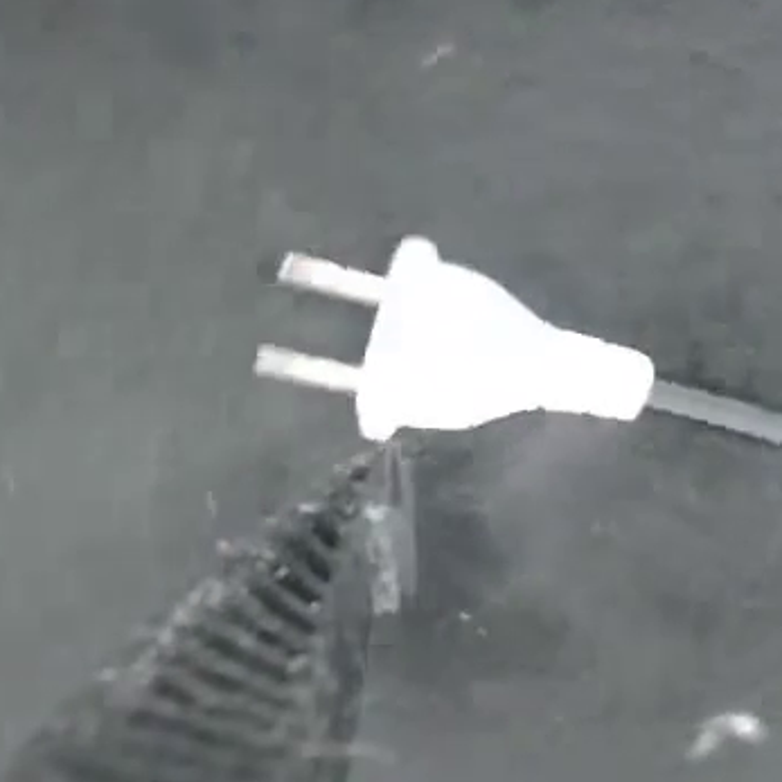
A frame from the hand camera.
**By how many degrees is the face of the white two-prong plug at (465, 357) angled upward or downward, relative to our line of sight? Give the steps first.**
Normal (right, down, forward): [0.08, 0.41, -0.91]
Result: 23 degrees down.

